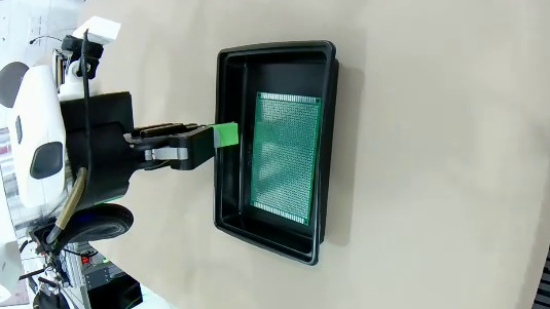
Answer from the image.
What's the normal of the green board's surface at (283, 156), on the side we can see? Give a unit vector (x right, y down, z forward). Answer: x=-0.69, y=0.08, z=-0.72
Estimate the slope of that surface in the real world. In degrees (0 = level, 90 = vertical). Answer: 0 deg
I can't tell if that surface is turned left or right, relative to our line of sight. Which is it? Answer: Left
